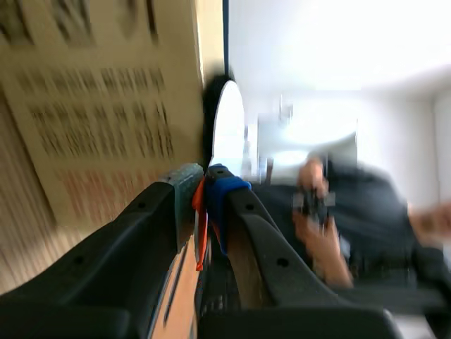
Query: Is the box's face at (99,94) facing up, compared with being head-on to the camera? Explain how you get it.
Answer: Normal (right, down, forward): x=-0.09, y=0.49, z=-0.86
Result: Nope
